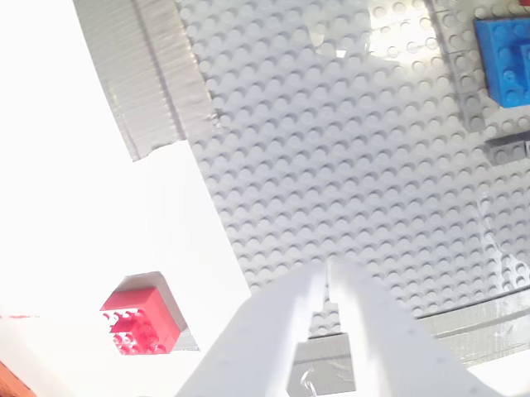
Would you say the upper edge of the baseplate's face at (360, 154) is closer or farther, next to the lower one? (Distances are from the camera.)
Closer
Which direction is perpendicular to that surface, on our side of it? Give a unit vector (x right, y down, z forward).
[-0.18, 0.41, -0.89]
